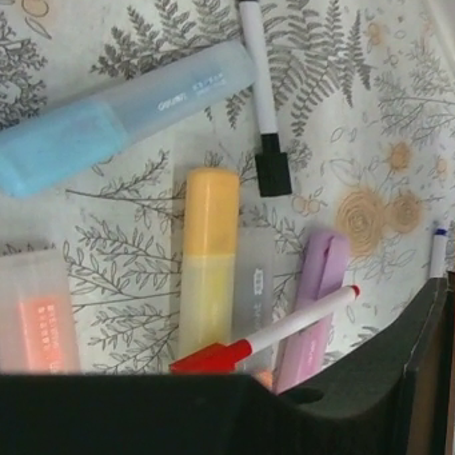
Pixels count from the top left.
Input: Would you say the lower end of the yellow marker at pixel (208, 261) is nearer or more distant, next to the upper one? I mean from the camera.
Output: More distant.
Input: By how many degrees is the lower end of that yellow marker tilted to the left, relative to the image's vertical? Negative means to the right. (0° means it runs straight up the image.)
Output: 2
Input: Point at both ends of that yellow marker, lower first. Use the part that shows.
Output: (206, 355) and (212, 169)
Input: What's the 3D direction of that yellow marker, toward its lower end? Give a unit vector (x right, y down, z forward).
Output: [-0.03, 0.99, 0.11]
